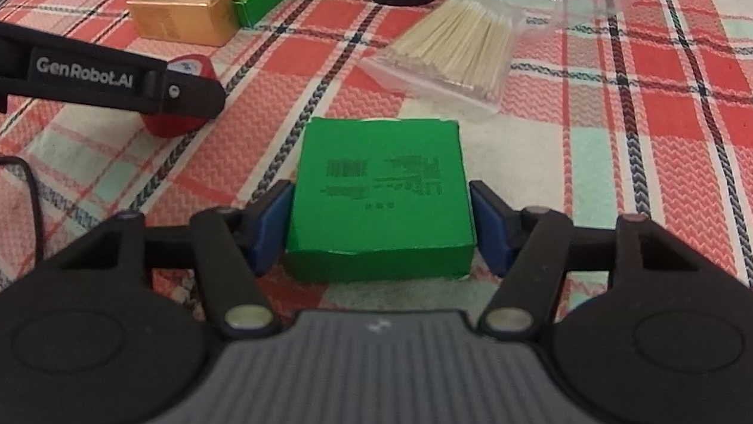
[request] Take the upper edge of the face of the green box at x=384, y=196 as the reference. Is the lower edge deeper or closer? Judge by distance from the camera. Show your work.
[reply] Normal (right, down, forward): (-0.03, -0.58, -0.81)
Result: closer
